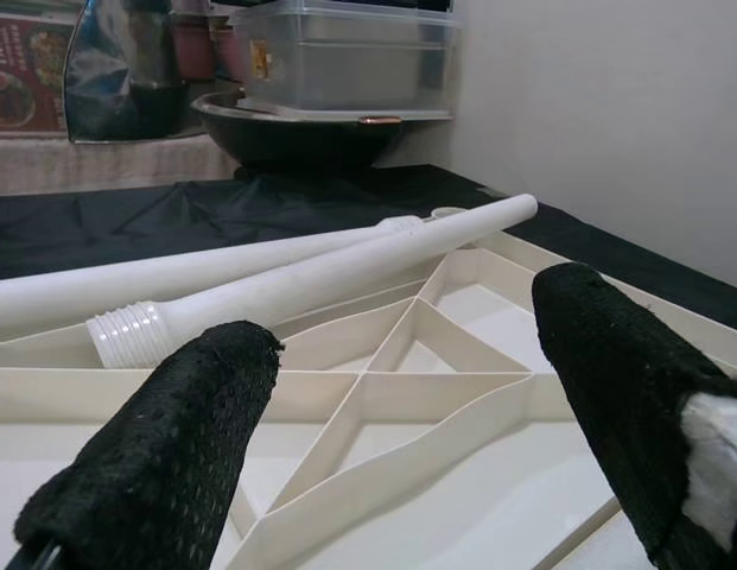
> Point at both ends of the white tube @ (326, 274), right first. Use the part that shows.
(537, 204) and (97, 353)
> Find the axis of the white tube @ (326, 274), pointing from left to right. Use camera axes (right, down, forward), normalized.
[0.74, -0.28, 0.61]
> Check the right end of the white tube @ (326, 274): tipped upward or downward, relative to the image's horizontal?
up
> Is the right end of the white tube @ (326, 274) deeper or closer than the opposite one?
deeper
